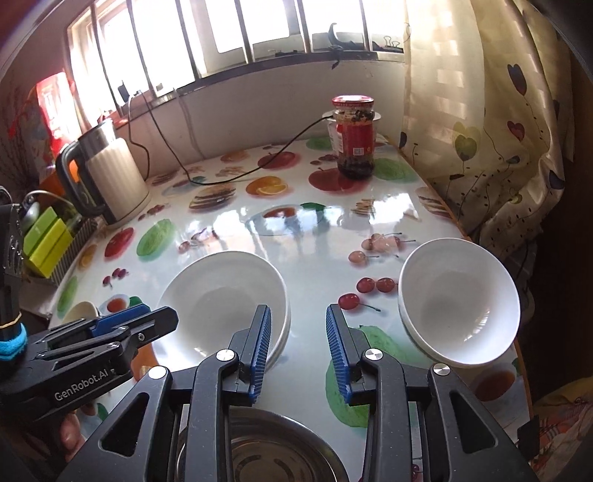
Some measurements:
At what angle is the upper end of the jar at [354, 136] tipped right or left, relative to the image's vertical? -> 6 deg left
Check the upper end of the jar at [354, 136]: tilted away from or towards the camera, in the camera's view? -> Towards
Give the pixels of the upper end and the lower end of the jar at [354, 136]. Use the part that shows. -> [349, 95] and [357, 179]
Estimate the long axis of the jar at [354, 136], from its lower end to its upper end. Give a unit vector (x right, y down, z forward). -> x=-0.20, y=-0.72, z=-0.66
